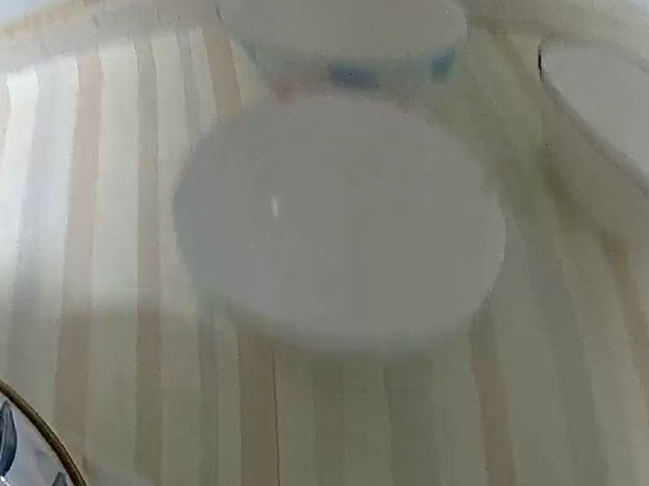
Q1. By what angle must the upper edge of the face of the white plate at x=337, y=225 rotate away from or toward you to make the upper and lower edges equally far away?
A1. turn it toward me by 36 deg

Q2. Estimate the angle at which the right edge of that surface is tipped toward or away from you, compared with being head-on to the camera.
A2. 0 deg

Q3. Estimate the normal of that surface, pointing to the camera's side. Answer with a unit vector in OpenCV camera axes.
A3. (-0.03, -0.56, -0.83)

